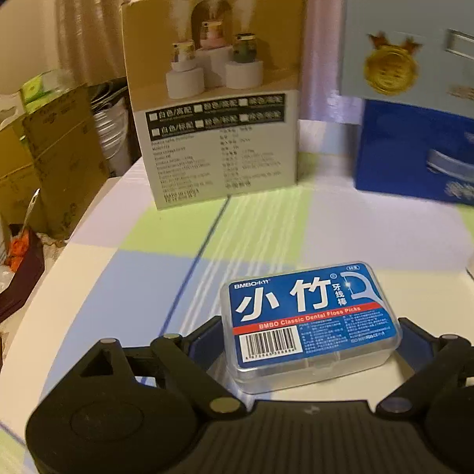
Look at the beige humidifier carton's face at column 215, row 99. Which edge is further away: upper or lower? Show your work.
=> Normal (right, down, forward): (0.13, 0.65, -0.75)
Result: the lower edge
